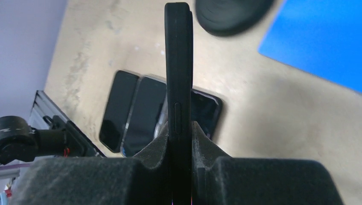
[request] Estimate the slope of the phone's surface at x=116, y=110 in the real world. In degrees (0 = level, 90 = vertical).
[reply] 0 degrees
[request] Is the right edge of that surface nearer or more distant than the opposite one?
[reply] nearer
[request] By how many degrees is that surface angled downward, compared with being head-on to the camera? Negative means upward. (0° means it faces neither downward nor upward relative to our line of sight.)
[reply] -7
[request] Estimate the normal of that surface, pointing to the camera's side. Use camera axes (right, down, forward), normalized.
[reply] x=-0.59, y=-0.10, z=-0.80
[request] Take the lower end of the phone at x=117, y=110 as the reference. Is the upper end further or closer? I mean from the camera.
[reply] closer
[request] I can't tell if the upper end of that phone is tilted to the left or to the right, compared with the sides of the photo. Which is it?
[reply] to the right
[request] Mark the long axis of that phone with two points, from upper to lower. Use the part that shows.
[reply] x=127, y=72 and x=106, y=151
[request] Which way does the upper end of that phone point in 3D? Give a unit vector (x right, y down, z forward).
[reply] x=0.28, y=-0.95, z=-0.09
